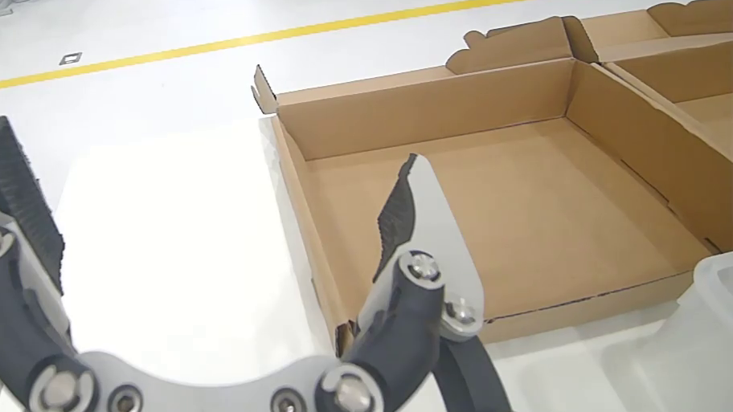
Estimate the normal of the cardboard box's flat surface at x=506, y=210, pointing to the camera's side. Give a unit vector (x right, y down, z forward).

x=0.10, y=-0.63, z=-0.77

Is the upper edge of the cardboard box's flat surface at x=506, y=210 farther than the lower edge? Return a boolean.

true

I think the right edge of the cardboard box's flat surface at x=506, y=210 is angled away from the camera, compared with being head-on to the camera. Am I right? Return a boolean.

true

